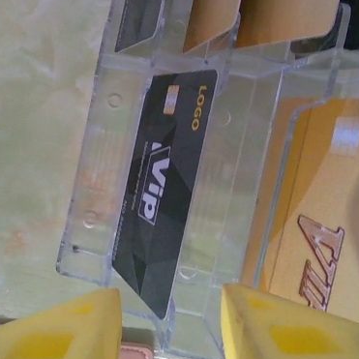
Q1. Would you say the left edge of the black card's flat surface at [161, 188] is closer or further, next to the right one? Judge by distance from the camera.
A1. further

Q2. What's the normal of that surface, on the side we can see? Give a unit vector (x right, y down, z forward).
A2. [-0.83, -0.13, -0.54]

